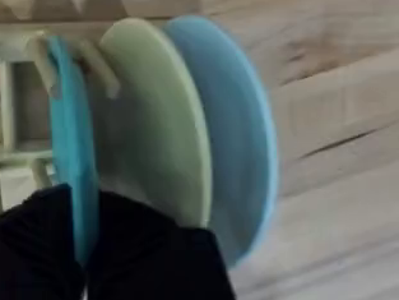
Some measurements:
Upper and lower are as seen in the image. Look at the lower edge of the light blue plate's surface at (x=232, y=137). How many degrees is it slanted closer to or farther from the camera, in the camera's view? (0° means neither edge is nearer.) Farther by 6 deg.
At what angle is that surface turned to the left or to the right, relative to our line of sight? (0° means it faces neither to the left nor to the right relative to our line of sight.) Left by 49 deg.
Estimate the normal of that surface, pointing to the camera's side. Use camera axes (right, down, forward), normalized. [-0.80, 0.09, -0.60]
